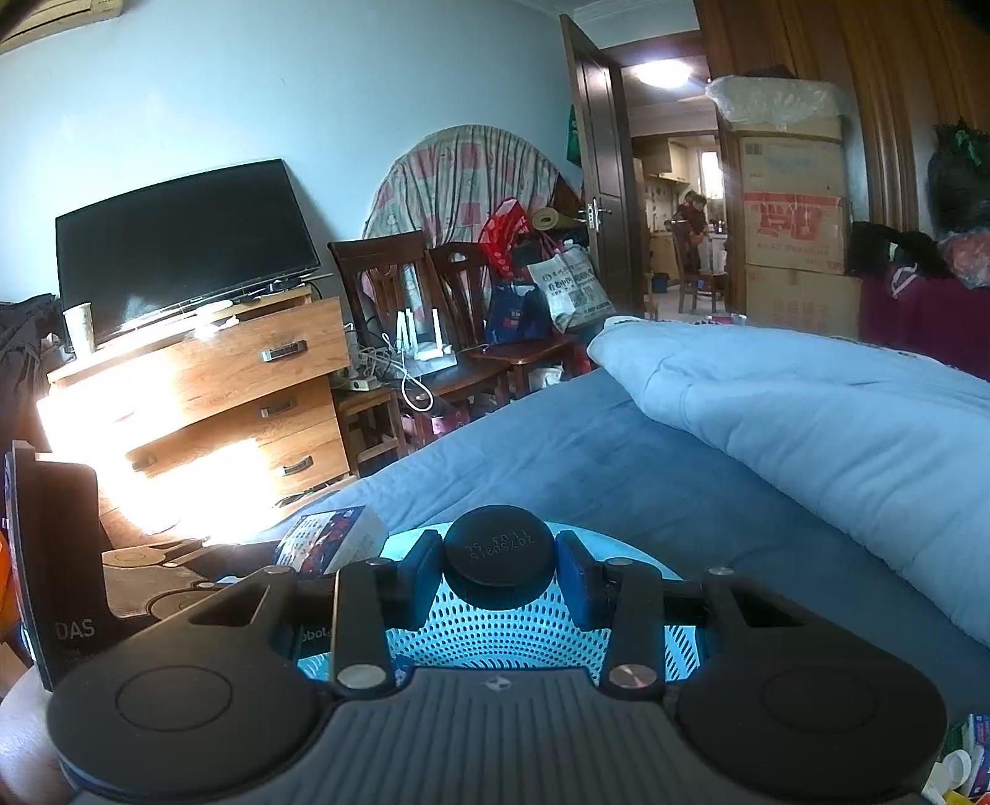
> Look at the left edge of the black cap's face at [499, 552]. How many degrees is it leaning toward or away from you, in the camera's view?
2 degrees away
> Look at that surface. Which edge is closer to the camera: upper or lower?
lower
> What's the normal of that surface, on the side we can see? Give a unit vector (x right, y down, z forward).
x=-0.03, y=-0.73, z=-0.68
